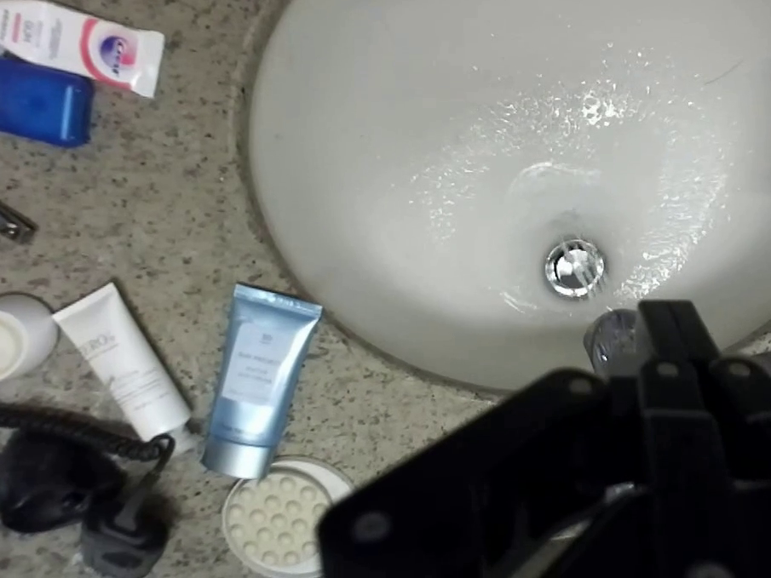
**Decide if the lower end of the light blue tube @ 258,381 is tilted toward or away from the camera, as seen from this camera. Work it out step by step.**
Ends: lower 234,477; upper 281,292
Axis, upper to lower (right, down, forward): [-0.24, 0.96, 0.11]
Result: away from the camera

